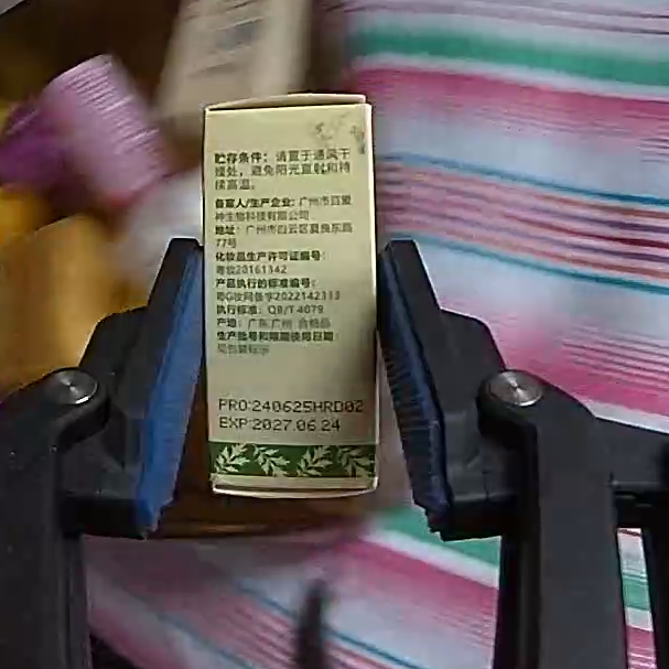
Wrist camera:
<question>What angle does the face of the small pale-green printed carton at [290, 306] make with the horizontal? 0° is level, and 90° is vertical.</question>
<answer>27°.</answer>
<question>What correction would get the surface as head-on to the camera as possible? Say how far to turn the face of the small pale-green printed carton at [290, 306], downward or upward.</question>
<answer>Turn it 4° upward.</answer>
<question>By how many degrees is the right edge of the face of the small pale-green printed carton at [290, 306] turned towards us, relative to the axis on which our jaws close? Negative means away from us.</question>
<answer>6</answer>
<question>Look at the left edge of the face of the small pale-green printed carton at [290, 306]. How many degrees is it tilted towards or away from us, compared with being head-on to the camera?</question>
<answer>6° away from us.</answer>
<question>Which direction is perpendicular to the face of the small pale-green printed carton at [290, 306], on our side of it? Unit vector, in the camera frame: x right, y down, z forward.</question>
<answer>[-0.04, 0.10, -0.99]</answer>
